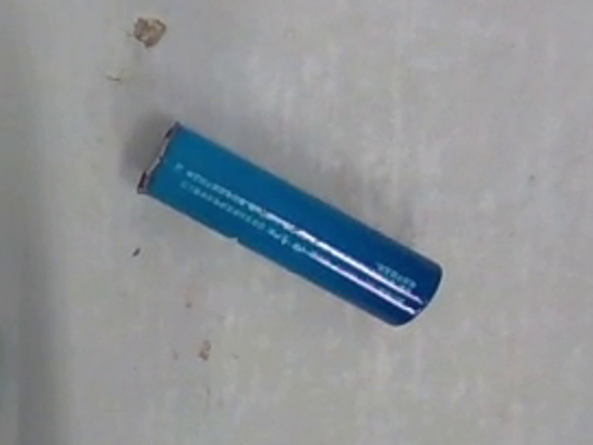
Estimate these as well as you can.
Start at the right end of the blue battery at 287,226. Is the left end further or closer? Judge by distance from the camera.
Closer
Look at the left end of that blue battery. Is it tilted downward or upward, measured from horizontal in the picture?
Upward
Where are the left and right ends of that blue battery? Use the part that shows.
156,153 and 427,305
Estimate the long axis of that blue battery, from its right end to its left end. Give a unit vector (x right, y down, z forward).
x=-0.81, y=-0.51, z=-0.28
